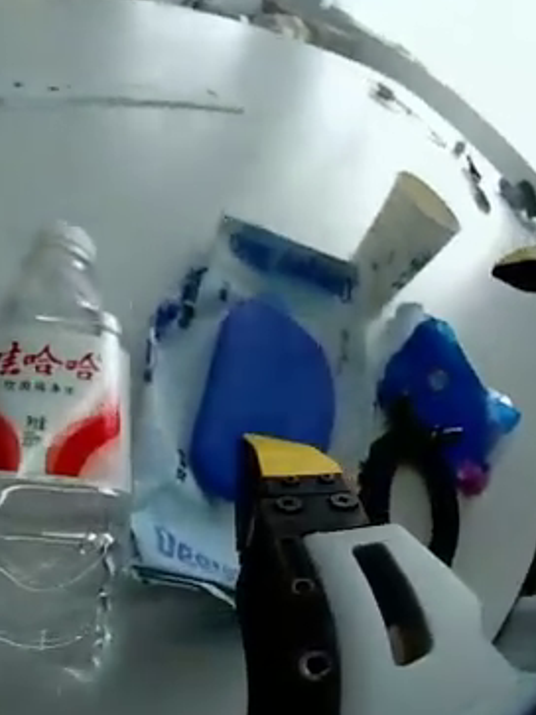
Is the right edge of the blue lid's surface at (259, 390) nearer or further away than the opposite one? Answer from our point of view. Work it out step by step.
Normal (right, down, forward): [0.51, -0.51, -0.70]
Result: further away
